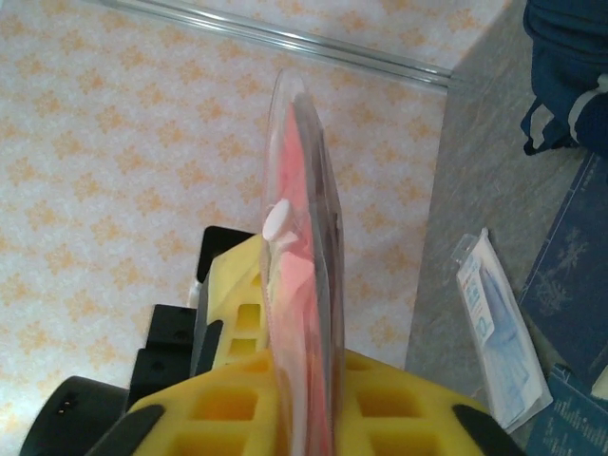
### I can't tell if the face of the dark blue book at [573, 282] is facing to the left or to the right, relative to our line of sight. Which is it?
left

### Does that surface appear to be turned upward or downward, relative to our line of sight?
up

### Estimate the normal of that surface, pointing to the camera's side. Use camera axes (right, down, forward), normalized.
x=-0.97, y=-0.23, z=0.03

